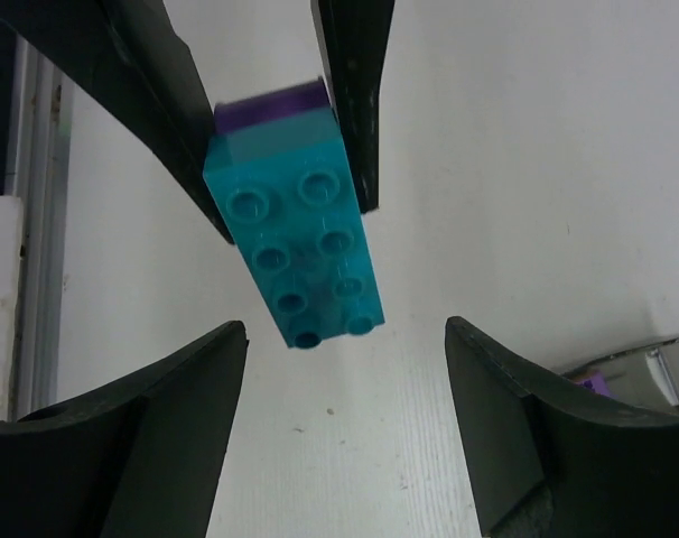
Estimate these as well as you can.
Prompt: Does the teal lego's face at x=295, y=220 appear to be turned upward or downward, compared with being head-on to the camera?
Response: down

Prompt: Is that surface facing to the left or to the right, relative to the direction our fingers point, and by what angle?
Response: right by 9°

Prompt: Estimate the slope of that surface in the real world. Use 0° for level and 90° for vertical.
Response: 51°

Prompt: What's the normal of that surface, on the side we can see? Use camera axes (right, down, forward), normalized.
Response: [0.12, 0.62, -0.78]

